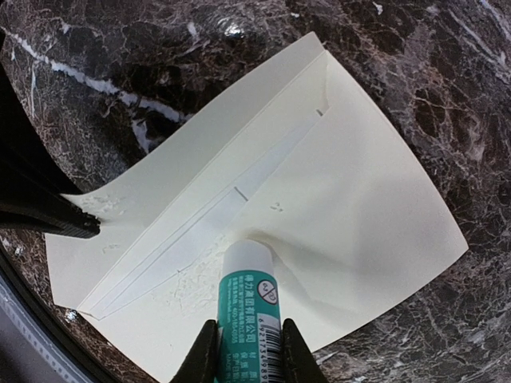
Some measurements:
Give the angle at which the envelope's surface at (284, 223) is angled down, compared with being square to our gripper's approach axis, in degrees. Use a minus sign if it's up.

-11

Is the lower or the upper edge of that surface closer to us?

the upper edge

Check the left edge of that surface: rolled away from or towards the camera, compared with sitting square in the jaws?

away from the camera

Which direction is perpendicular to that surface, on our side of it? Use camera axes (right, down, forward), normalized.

x=-0.19, y=0.24, z=-0.95

